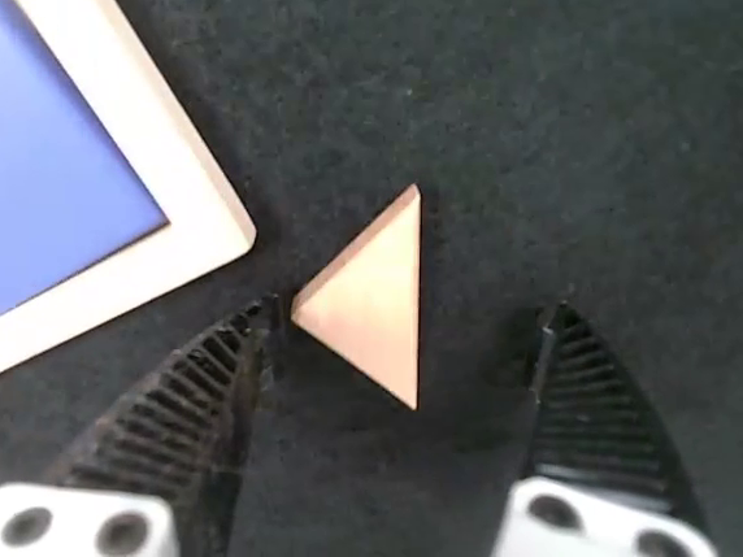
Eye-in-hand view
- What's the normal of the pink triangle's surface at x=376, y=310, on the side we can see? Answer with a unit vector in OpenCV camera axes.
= x=0.09, y=0.47, z=-0.88
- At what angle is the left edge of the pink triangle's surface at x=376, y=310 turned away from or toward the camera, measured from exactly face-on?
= 6 degrees toward.
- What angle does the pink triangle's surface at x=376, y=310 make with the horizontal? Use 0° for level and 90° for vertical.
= 3 degrees.
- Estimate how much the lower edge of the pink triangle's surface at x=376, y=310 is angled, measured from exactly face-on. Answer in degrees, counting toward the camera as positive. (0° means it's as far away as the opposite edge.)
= -31
